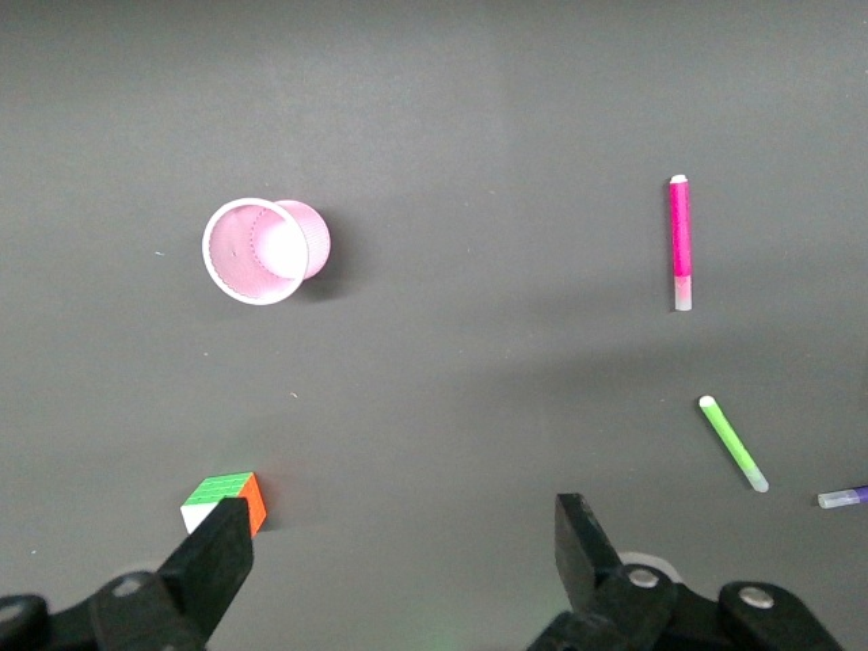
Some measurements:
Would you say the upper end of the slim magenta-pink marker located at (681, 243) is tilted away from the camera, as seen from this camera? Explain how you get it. Ends: upper (679, 175); lower (683, 310)
Axis, lower to upper (right, down, forward): (-0.16, -0.95, -0.26)
Result: No
